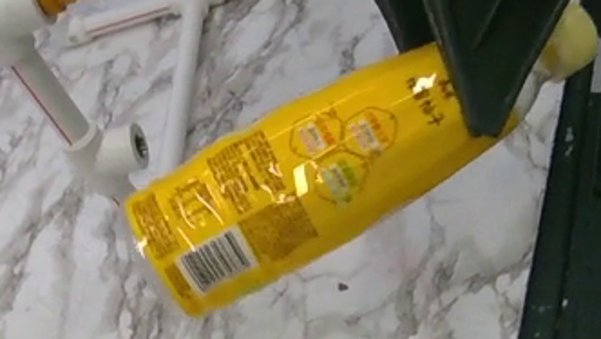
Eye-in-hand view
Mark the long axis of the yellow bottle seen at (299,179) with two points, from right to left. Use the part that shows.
(464,82) and (150,268)
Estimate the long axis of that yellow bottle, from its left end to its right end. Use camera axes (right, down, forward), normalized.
x=0.86, y=-0.50, z=0.06
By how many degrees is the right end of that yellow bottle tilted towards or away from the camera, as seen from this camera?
3° away from the camera
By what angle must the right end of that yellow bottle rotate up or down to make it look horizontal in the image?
turn it 31° down
